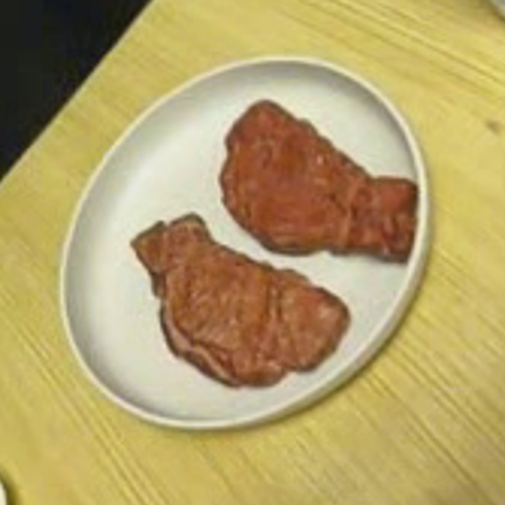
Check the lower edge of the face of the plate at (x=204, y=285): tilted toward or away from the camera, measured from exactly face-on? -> Toward
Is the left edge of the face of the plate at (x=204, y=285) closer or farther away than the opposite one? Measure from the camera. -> Farther away
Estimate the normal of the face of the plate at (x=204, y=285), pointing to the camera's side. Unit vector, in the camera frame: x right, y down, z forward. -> (-0.45, -0.38, -0.81)
